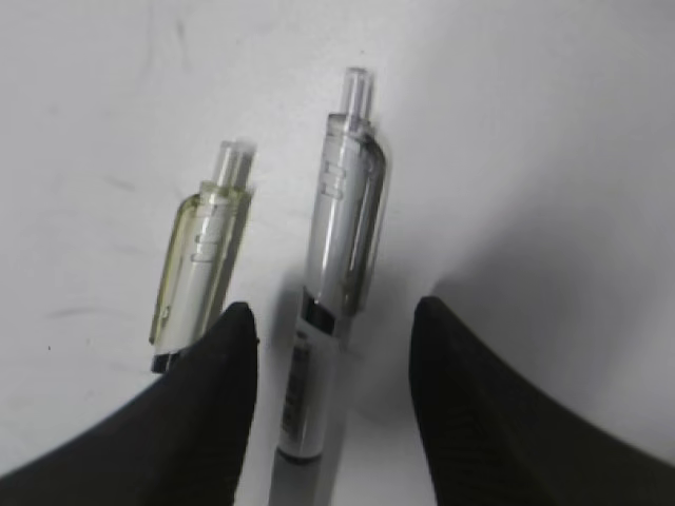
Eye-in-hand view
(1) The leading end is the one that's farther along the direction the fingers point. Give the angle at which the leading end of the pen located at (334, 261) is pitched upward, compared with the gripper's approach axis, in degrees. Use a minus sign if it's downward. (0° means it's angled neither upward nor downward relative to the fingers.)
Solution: 70
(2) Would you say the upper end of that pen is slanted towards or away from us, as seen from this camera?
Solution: towards
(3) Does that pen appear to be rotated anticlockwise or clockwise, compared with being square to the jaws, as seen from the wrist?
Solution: clockwise
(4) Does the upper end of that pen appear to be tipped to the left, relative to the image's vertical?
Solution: no
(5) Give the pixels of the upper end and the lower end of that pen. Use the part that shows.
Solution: (369, 70) and (297, 463)
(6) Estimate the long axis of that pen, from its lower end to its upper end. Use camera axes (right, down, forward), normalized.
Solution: x=0.18, y=-0.98, z=-0.11
